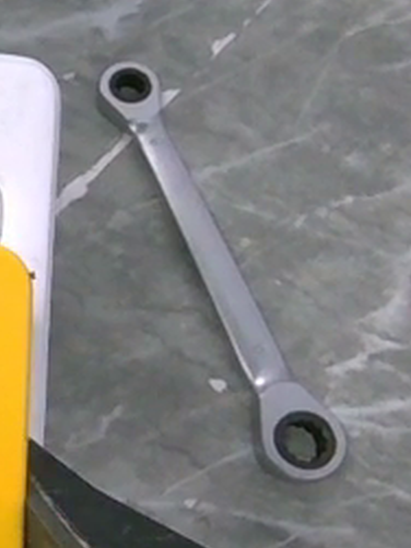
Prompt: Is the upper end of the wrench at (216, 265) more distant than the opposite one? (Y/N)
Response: Y

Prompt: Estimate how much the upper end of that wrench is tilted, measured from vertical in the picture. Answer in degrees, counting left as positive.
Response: 26

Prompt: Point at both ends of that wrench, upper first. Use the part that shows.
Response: (117, 63) and (319, 478)

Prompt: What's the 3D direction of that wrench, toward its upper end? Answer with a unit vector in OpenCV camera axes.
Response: (-0.40, -0.87, 0.28)

